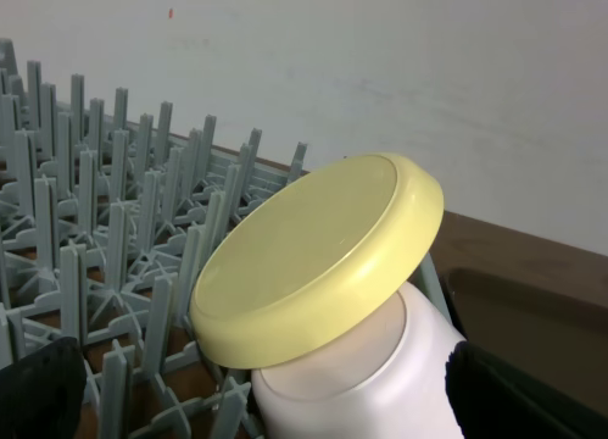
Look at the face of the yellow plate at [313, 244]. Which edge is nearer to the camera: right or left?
Right.
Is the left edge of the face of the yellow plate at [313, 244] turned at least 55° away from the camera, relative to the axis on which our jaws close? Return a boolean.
False
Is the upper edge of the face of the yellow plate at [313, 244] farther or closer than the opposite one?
Farther.
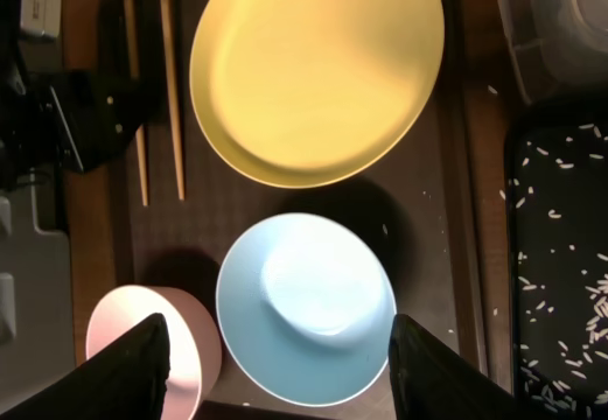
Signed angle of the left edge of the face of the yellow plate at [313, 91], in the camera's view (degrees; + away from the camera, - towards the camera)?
21
